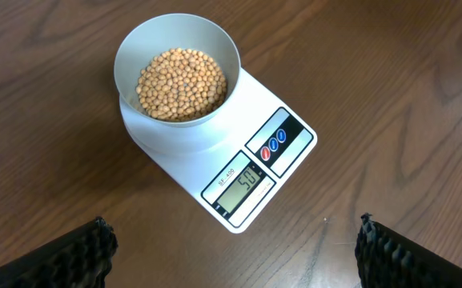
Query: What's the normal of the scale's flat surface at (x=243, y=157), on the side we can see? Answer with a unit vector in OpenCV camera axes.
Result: x=0.12, y=-0.20, z=-0.97
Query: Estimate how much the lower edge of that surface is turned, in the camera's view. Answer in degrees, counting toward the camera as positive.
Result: 9
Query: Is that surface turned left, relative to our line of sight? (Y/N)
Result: N
